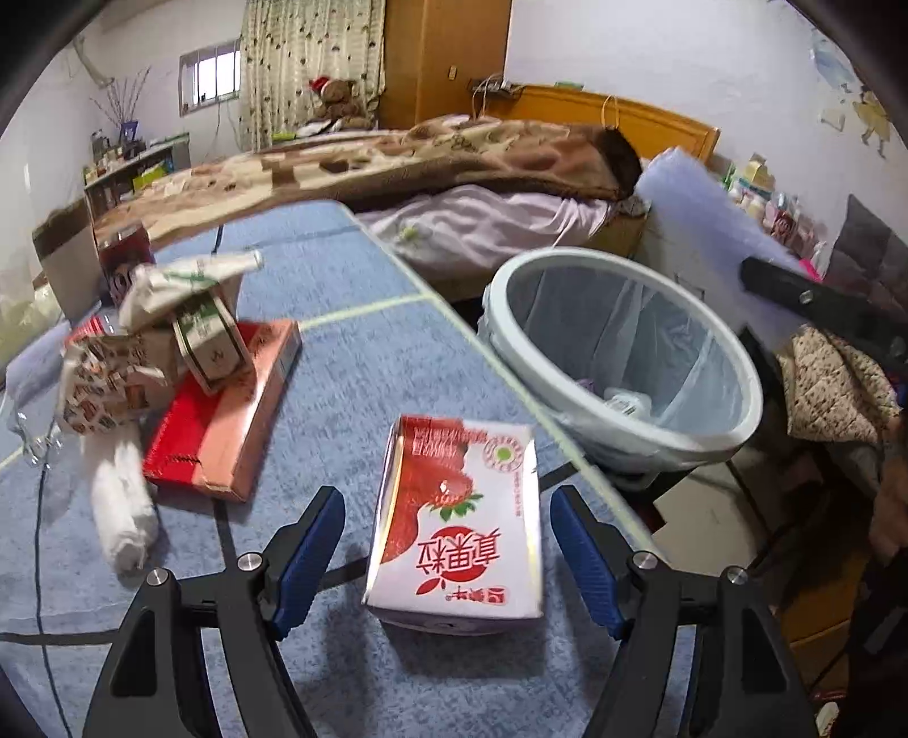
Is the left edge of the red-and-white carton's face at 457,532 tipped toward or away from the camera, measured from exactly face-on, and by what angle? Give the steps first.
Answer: Normal (right, down, forward): x=0.05, y=-0.73, z=-0.68
Result: 4° toward
